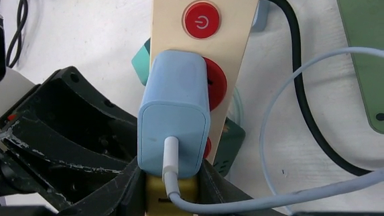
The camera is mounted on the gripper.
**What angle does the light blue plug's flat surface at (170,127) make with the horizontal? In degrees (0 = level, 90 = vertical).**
43°

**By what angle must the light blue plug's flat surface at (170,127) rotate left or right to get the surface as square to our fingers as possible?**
Turn it 1° right

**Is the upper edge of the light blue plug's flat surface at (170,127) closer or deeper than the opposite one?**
Closer

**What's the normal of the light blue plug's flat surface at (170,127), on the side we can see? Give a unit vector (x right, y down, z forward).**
x=0.04, y=0.47, z=-0.88

